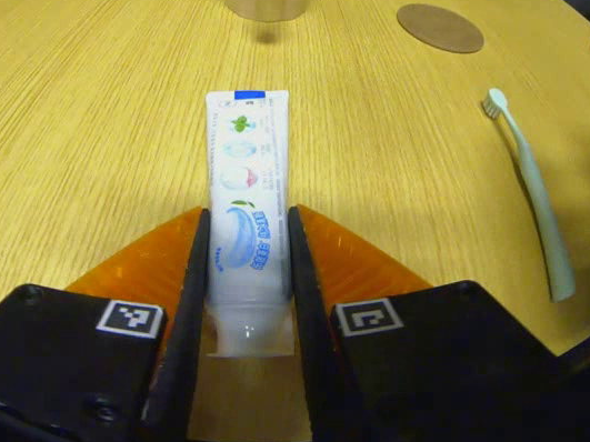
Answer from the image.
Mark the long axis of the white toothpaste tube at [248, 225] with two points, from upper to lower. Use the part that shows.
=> [243, 91] and [253, 356]
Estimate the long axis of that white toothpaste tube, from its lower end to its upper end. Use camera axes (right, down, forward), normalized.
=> (-0.08, -0.98, 0.17)
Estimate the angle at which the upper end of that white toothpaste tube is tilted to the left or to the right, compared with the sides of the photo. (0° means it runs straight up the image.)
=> left by 2 degrees
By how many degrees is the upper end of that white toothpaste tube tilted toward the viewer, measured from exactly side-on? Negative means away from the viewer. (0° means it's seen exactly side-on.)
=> -11
